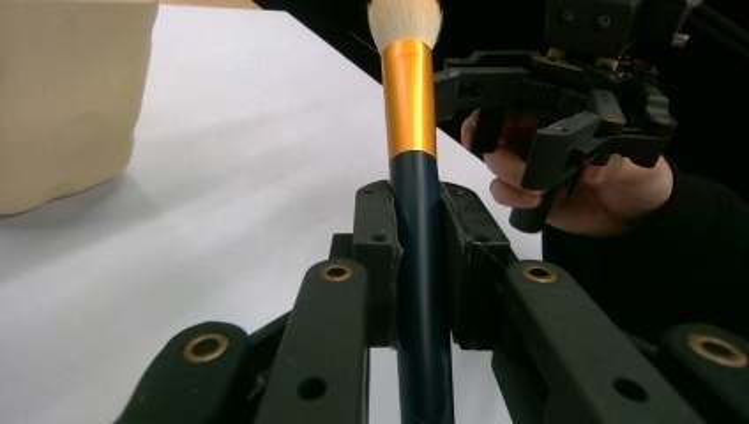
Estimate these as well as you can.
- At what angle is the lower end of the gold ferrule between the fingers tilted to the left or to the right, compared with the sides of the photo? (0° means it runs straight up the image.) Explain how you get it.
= Ends: lower (414, 158); upper (407, 39)
Result: 4 degrees right
